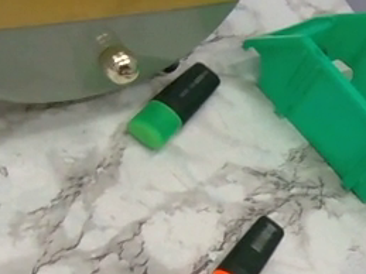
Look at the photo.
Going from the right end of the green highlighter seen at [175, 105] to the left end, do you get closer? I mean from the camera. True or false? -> true
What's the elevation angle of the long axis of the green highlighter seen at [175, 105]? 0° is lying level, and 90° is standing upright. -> 2°
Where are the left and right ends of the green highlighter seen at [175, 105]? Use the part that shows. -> [138, 140] and [212, 70]
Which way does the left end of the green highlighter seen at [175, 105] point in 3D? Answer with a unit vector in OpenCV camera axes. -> [-0.48, 0.51, -0.71]
